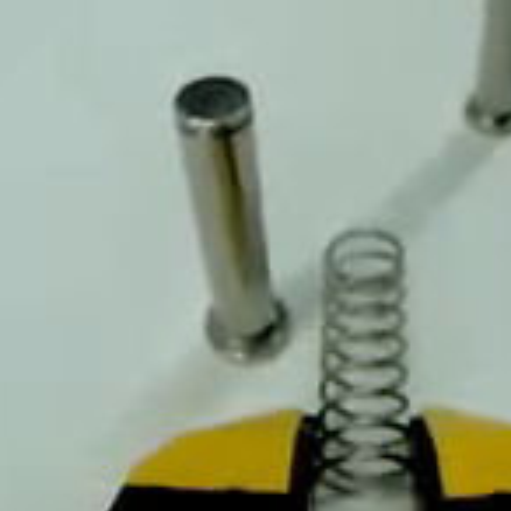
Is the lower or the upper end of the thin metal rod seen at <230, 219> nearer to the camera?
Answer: Upper.
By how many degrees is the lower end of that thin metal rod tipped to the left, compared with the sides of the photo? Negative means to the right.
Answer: -8
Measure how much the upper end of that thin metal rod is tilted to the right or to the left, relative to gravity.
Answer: Right by 1 degree.
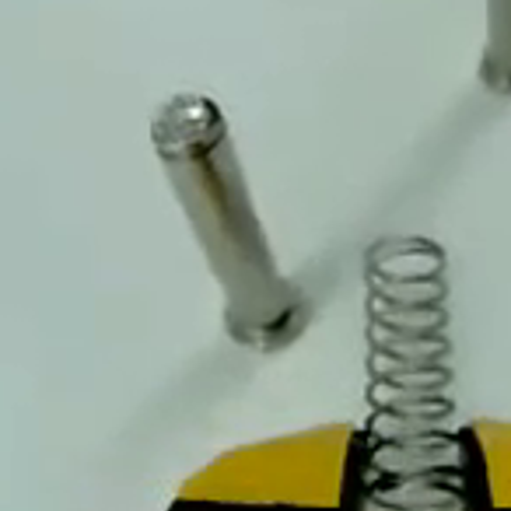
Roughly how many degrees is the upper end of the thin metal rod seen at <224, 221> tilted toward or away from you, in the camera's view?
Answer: Toward by 50 degrees.
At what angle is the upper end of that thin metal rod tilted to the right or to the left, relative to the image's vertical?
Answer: Left by 22 degrees.
